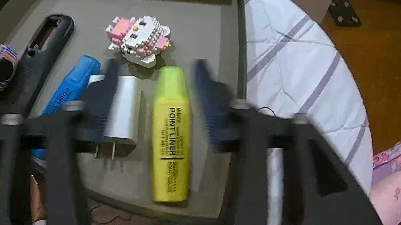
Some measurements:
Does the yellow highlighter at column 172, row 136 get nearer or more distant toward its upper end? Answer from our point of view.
More distant.
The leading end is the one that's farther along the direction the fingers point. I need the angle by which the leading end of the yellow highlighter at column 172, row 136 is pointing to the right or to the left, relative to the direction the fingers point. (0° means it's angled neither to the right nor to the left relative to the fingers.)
Right by 2 degrees.
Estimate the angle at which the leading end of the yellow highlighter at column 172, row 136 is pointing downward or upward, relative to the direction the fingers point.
Up by 32 degrees.
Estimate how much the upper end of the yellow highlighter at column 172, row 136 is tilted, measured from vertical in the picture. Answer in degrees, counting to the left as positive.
0
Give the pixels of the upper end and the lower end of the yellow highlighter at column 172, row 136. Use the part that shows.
column 171, row 65 and column 170, row 205
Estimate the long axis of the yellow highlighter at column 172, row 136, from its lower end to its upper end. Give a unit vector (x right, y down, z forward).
x=-0.07, y=-0.96, z=0.28
